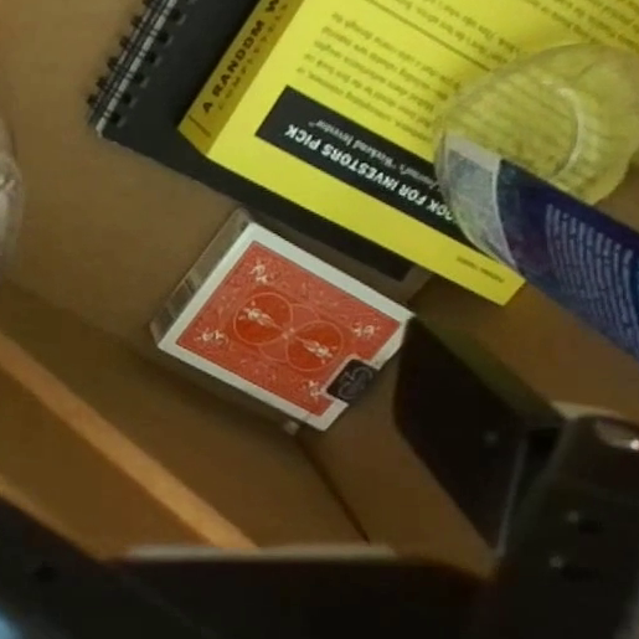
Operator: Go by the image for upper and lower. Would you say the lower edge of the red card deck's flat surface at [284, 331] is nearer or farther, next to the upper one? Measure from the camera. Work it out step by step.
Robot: Normal (right, down, forward): [0.35, 0.49, -0.80]
Result: farther
